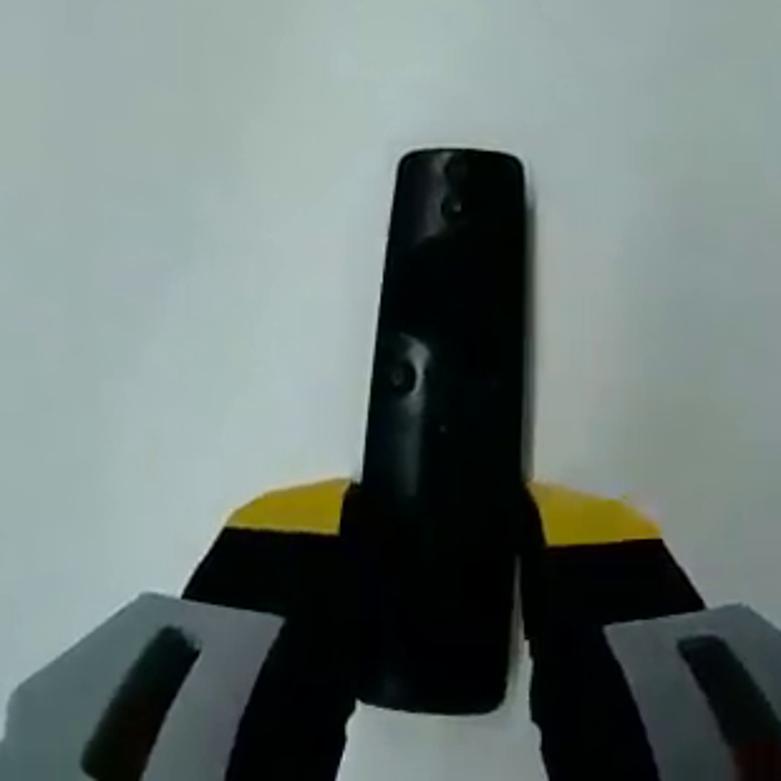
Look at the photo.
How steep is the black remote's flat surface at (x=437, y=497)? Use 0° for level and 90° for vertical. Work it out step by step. Normal (right, down, forward): (-0.10, -0.18, -0.98)
Up: (-0.12, -0.16, -0.98)
Result: 2 deg
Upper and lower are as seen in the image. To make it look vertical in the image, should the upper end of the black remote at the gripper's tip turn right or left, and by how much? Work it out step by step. Ends: upper (x=463, y=150); lower (x=427, y=712)
Result: turn it left by 4 deg
